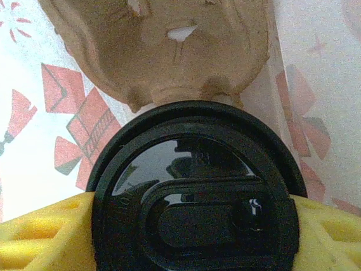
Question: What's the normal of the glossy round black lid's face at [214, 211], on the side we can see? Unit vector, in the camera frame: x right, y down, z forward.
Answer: x=-0.18, y=-0.09, z=-0.98

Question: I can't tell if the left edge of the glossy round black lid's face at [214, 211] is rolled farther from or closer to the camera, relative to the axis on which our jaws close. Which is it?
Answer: farther from the camera

